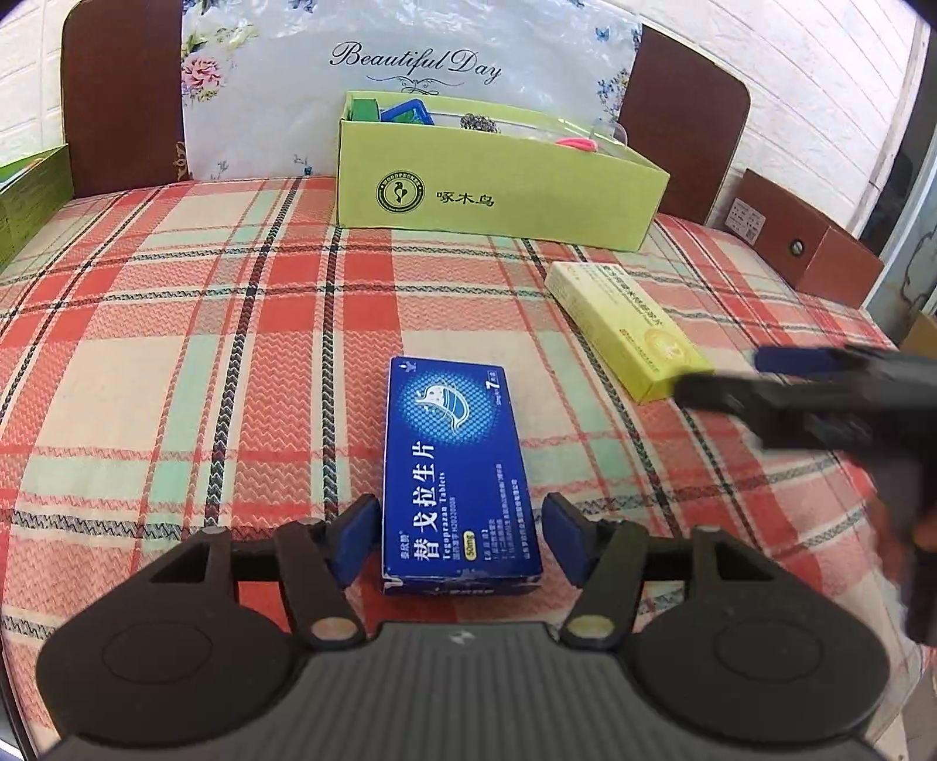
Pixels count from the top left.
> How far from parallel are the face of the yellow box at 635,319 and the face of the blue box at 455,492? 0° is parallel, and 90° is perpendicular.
5 deg.
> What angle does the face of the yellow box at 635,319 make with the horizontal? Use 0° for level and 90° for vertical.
5 deg.
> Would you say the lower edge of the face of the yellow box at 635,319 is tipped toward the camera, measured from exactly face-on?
Yes.
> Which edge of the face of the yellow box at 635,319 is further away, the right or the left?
Right.
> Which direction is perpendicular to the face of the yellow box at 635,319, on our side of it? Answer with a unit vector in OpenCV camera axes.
[0.11, -0.68, -0.72]
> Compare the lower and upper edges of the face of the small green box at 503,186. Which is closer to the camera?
Upper.
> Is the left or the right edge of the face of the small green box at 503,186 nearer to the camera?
Left.
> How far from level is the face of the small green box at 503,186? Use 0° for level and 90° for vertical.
89 deg.
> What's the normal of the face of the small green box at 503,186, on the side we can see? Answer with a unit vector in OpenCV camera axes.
[0.19, 0.74, -0.64]
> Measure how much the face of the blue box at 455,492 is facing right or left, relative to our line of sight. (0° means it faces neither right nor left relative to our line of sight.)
Right by 11 deg.
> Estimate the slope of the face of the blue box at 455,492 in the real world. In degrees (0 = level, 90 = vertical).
3 deg.
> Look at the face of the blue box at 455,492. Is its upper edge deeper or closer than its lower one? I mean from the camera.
Deeper.
